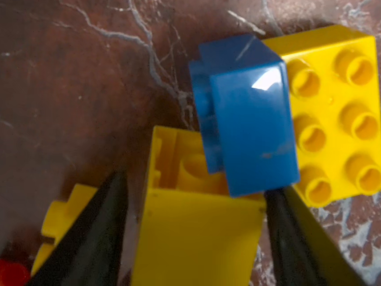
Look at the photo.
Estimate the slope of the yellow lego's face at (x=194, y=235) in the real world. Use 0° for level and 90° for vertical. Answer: 1°.
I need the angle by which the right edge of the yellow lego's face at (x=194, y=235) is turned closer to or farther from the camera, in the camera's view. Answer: 6° farther.
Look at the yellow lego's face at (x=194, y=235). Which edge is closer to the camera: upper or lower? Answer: Upper.
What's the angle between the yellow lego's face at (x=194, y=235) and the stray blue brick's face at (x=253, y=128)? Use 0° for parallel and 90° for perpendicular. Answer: 2°.
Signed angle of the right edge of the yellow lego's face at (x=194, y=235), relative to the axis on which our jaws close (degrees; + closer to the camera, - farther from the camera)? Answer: -4
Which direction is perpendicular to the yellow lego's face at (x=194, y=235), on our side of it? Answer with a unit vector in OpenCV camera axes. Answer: [0.07, 0.48, -0.87]
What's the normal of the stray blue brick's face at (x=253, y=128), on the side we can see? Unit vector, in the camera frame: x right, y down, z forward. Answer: [0.04, 0.50, -0.87]
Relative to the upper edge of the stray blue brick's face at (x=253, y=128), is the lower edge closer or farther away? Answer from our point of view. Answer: Farther away.
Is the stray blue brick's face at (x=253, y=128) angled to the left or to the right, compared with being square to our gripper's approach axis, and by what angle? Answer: 3° right.
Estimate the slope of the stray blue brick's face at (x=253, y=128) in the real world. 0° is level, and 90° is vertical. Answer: 2°.
